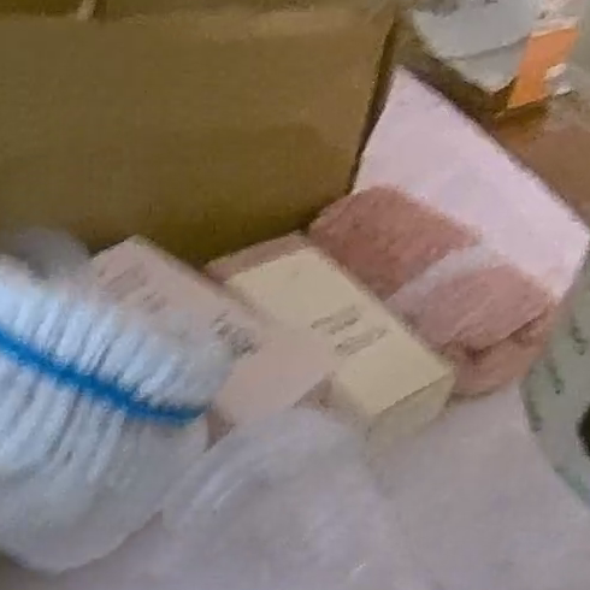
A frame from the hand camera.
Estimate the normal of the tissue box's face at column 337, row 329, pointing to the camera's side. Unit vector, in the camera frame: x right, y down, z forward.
(0.23, -0.76, -0.61)

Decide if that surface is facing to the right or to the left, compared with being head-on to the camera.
right

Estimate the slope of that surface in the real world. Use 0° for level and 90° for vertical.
1°

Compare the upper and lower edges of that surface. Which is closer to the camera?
lower

